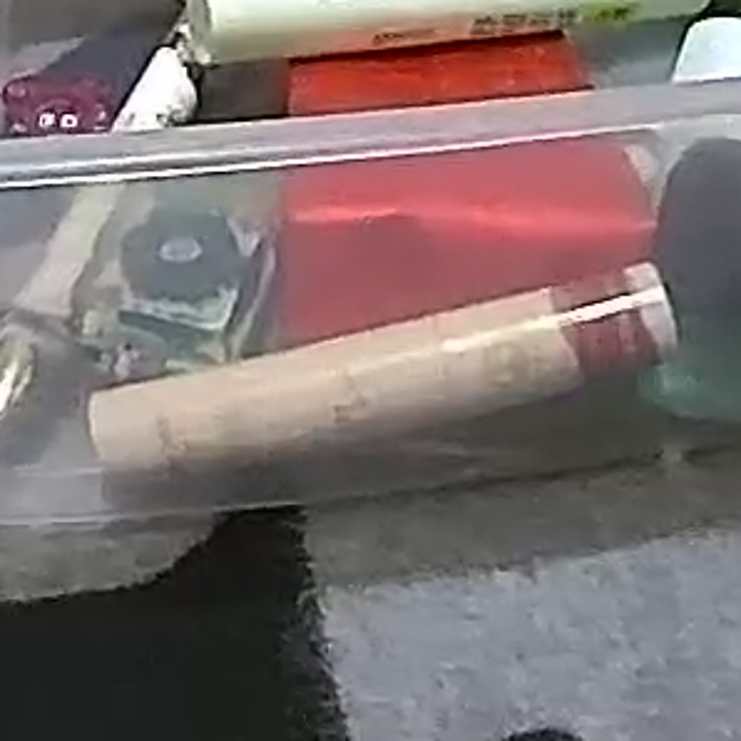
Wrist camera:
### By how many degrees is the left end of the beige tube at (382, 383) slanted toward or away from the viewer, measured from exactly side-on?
1 deg away

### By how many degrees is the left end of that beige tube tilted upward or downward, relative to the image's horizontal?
13 deg down

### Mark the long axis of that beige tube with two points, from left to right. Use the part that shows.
(91, 447) and (671, 309)

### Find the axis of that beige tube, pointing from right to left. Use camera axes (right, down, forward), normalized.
(-0.97, 0.24, 0.02)

